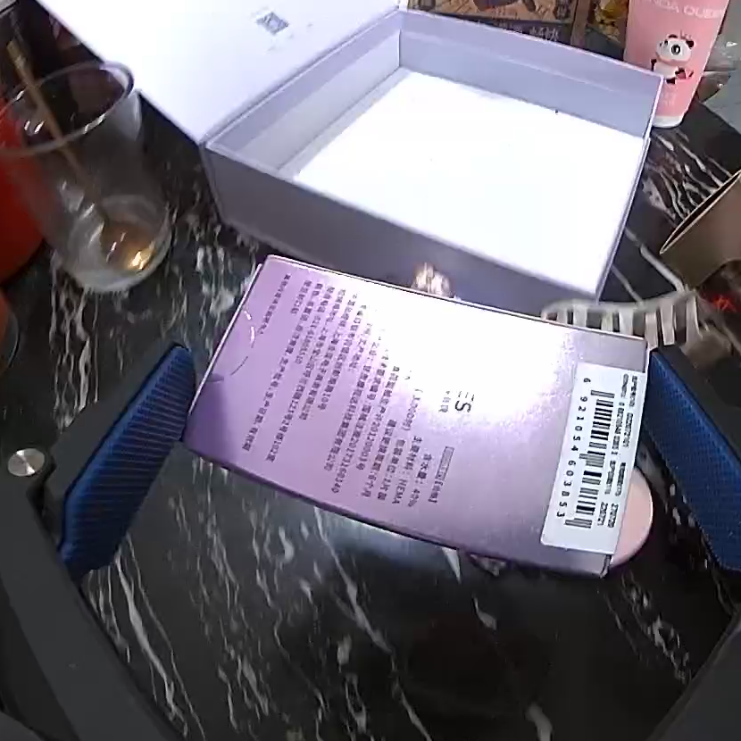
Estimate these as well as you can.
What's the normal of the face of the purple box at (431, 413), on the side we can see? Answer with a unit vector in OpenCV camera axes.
[-0.16, -0.34, -0.93]
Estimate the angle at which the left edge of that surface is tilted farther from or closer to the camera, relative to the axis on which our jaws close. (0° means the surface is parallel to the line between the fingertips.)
Farther from the camera by 6°
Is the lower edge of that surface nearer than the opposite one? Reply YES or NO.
YES
